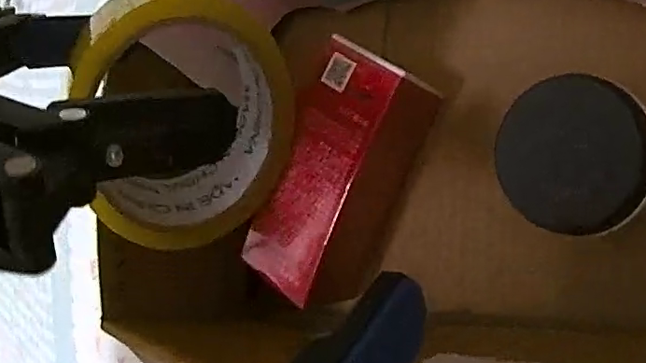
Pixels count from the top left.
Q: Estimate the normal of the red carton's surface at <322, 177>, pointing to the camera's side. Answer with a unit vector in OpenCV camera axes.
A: x=-0.56, y=-0.06, z=-0.83
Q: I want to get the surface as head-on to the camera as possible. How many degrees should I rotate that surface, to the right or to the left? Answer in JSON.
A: {"turn": "right", "degrees": 34}
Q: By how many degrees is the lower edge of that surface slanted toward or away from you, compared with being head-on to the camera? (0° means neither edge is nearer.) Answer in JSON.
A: {"direction": "toward", "degrees": 5}
